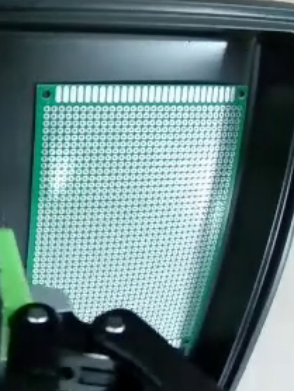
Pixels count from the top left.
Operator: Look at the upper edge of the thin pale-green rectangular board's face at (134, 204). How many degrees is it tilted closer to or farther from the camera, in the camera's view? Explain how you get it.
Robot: Normal (right, down, forward): [0.35, 0.43, -0.83]
Result: 28 degrees closer.
